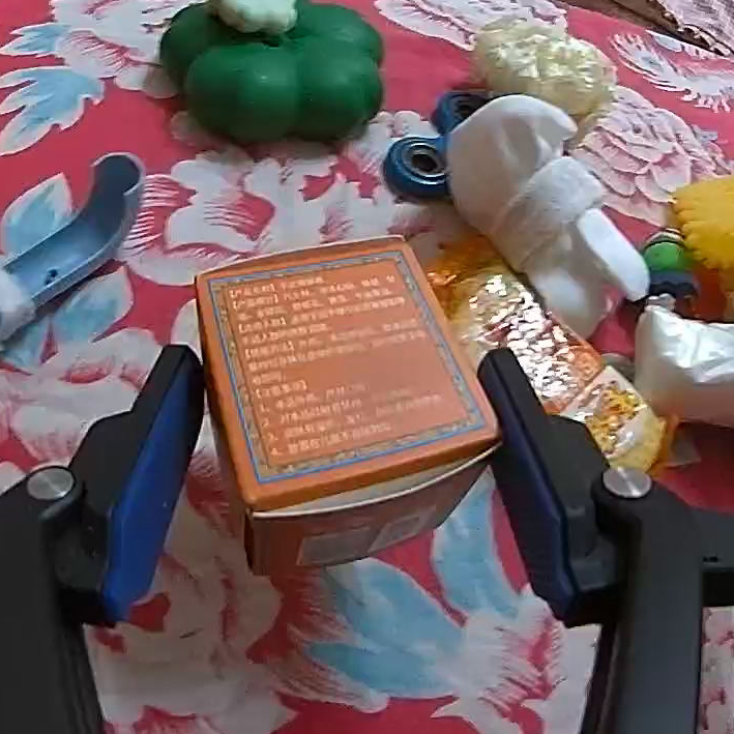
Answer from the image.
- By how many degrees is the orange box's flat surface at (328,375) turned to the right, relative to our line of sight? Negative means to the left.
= 3
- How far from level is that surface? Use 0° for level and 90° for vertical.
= 9 degrees
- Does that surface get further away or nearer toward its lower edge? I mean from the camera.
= nearer
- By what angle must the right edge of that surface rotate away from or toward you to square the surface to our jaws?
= turn it 3 degrees toward me
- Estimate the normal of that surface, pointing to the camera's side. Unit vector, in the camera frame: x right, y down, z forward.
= x=0.09, y=-0.44, z=-0.89
